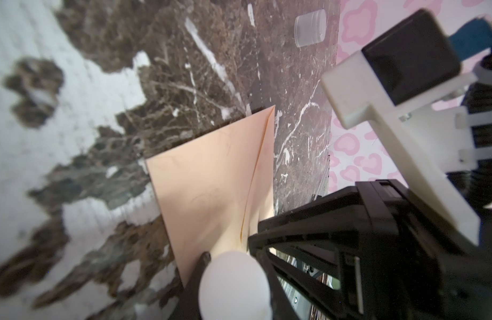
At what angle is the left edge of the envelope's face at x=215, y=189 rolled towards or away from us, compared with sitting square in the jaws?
54° towards
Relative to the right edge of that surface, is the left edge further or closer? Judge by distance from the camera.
closer
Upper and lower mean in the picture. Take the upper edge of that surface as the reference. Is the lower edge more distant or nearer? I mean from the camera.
more distant
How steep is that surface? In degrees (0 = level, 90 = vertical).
1°
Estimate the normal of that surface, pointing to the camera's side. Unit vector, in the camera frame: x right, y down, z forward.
(0.85, 0.12, -0.50)
